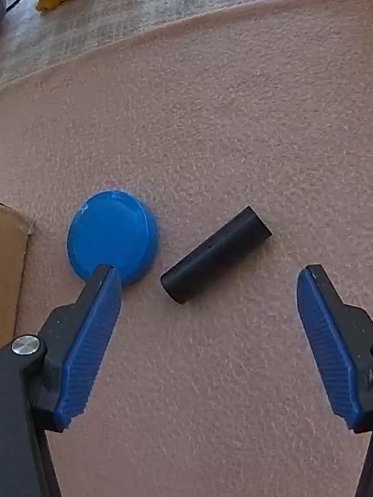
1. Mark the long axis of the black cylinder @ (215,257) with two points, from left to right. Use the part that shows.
(166,293) and (262,220)
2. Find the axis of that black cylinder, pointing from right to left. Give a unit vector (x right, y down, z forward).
[-0.77, 0.60, 0.21]
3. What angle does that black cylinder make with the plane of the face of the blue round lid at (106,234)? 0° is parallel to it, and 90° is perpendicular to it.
1°
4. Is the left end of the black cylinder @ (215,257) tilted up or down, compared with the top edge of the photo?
down
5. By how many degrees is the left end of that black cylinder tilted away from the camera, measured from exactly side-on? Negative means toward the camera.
10
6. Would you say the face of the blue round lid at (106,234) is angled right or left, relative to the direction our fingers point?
left
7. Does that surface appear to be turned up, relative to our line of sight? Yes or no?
yes
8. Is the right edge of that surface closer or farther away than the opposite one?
closer
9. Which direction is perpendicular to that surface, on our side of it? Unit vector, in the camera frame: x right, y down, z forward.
[-0.36, -0.20, -0.91]
